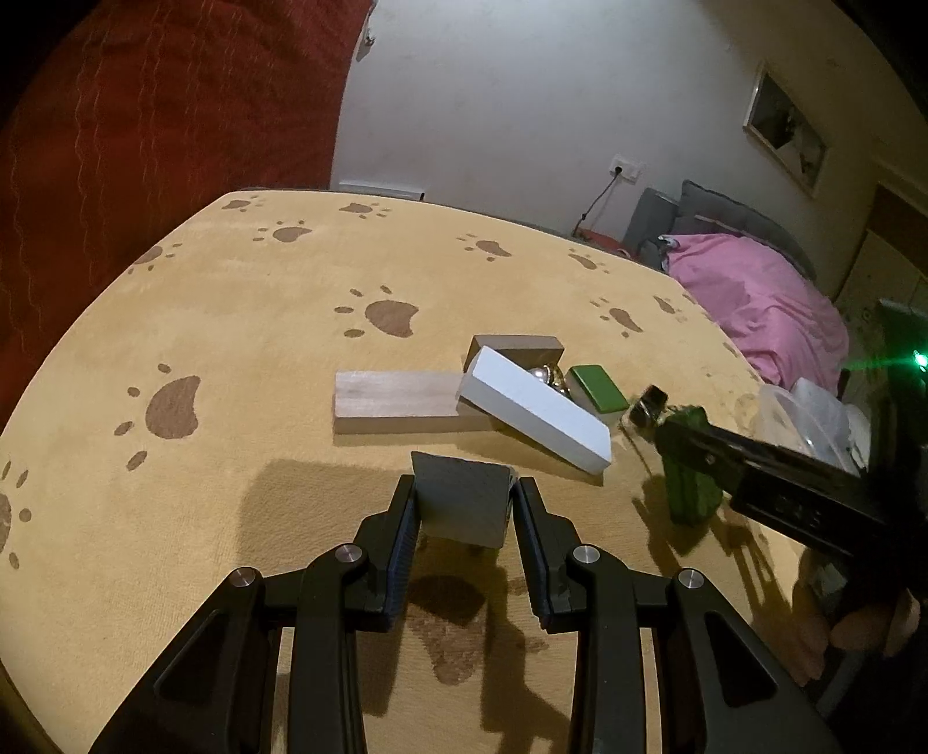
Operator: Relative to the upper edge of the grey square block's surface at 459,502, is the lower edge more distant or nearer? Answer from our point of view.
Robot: more distant
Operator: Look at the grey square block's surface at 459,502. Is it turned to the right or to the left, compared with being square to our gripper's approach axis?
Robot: left
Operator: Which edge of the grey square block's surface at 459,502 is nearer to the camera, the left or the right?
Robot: right
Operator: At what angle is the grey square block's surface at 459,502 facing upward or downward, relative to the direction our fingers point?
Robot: down by 9°
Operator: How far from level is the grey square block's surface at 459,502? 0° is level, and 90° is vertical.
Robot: 72°
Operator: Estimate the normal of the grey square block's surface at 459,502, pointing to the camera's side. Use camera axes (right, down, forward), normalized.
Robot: x=-0.14, y=0.37, z=-0.92
